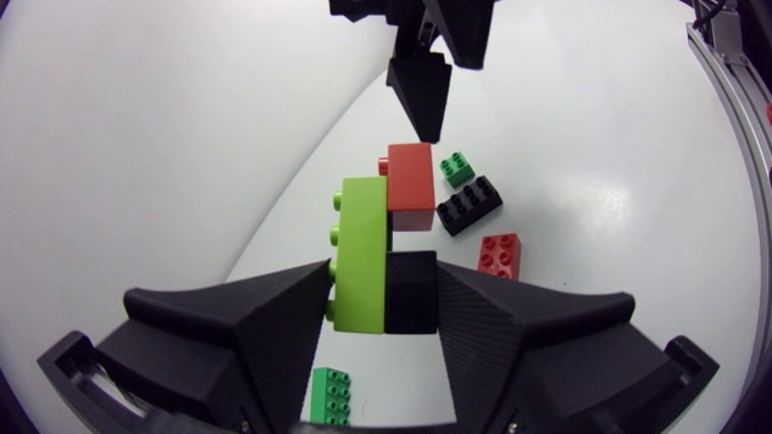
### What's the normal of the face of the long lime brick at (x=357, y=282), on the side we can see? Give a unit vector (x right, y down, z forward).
x=0.01, y=-0.35, z=-0.94

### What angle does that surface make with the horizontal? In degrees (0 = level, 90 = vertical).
42 degrees

